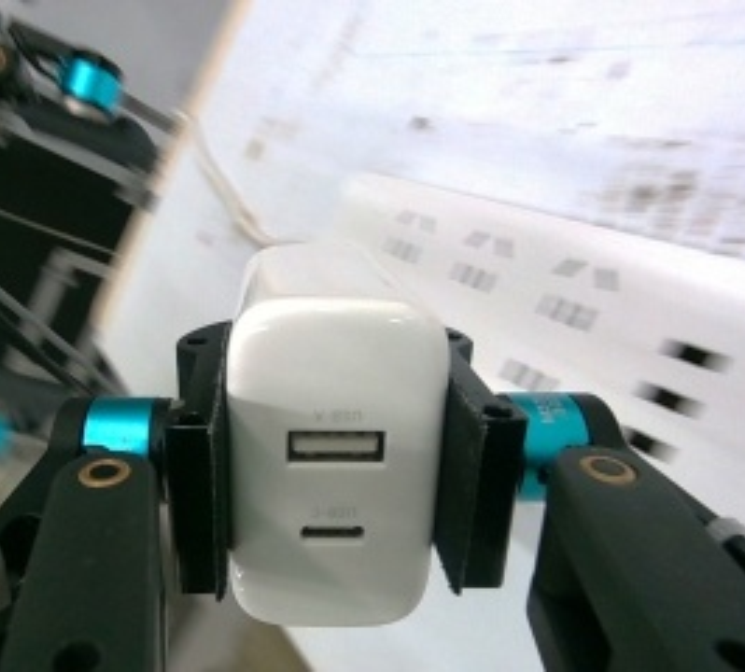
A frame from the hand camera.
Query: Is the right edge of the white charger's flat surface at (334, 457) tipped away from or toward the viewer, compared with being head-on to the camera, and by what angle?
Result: Away from the viewer by 7°.
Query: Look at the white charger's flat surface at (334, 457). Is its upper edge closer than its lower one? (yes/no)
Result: Yes.
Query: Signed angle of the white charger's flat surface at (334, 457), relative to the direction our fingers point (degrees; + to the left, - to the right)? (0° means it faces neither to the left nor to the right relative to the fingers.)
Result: 1
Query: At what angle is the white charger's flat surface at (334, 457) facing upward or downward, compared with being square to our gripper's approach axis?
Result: Upward by 3°.
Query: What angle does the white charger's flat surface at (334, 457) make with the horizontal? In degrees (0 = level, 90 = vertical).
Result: 62°.
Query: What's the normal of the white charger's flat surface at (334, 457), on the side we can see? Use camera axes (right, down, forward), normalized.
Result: x=0.18, y=0.26, z=-0.95
